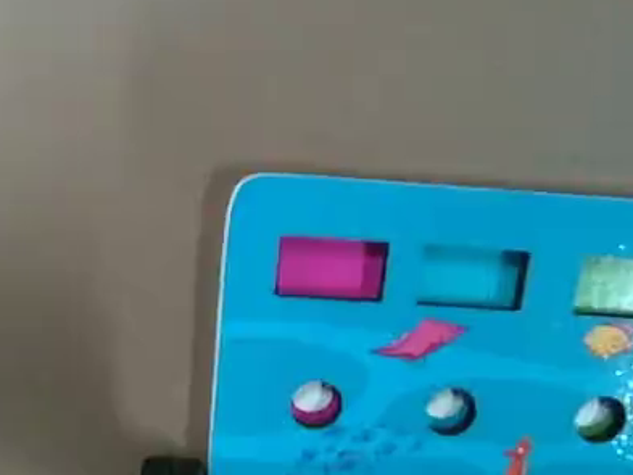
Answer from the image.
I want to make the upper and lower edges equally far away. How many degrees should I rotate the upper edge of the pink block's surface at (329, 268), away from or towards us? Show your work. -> Normal (right, down, forward): [0.20, 0.14, -0.97]
Result: turn it 11 degrees away from us
